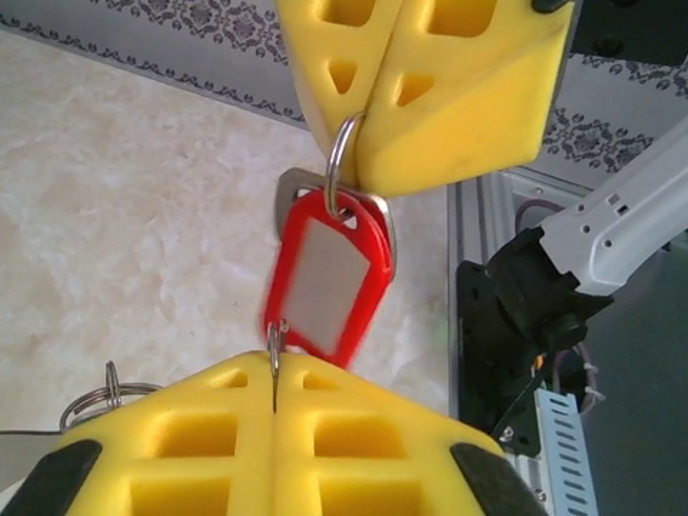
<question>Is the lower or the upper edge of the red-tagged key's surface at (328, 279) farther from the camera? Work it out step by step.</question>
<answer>Normal (right, down, forward): x=-0.43, y=0.51, z=-0.74
Result: Lower.</answer>
